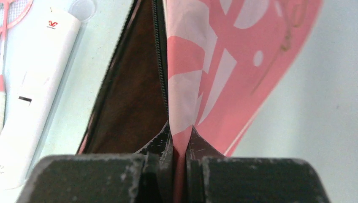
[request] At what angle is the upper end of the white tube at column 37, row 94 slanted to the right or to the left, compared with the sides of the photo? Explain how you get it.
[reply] Ends: upper column 63, row 11; lower column 5, row 189
Result: 18° right
